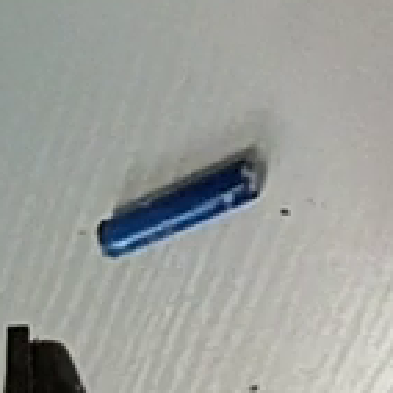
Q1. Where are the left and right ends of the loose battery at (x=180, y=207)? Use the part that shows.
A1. (x=98, y=241) and (x=260, y=171)

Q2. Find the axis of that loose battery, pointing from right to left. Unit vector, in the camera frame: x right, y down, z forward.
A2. [-0.87, 0.37, 0.34]

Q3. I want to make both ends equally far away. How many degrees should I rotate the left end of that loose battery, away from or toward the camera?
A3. turn it 21° toward the camera

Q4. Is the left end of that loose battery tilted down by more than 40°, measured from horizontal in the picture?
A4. no

